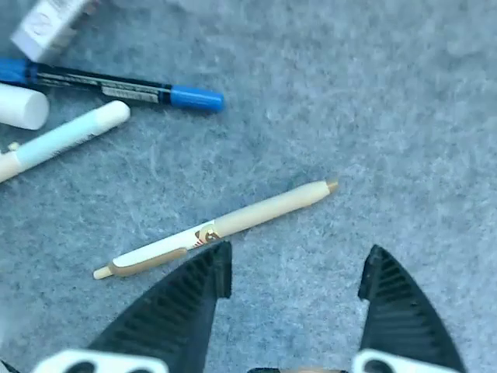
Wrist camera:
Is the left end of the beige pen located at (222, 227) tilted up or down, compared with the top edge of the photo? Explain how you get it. Ends: left (94, 278); right (337, 182)
Result: Down
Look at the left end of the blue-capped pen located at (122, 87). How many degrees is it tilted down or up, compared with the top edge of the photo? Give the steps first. Ends: left (0, 67); right (223, 104)
Result: 9° up
